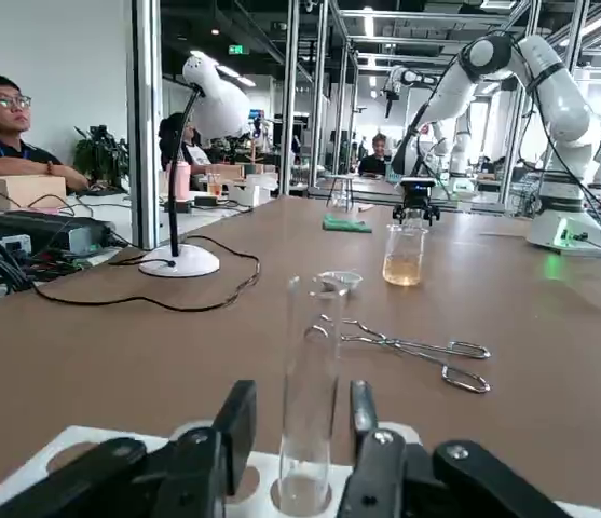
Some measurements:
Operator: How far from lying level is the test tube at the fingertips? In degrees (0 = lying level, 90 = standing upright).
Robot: 85°
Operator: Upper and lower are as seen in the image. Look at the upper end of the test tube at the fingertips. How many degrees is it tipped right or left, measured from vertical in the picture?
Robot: right by 4°
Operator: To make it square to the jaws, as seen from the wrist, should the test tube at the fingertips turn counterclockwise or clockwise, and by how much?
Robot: turn it counterclockwise by 5°
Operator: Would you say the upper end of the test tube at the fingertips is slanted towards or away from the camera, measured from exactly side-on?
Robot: towards the camera
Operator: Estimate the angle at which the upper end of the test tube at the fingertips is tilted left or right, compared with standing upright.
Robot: 0°
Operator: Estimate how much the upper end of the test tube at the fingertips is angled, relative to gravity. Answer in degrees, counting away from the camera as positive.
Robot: 5
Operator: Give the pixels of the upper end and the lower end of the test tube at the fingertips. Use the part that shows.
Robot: (318, 277) and (301, 515)
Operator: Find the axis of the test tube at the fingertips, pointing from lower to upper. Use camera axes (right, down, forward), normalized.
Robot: [0.07, -0.99, -0.16]
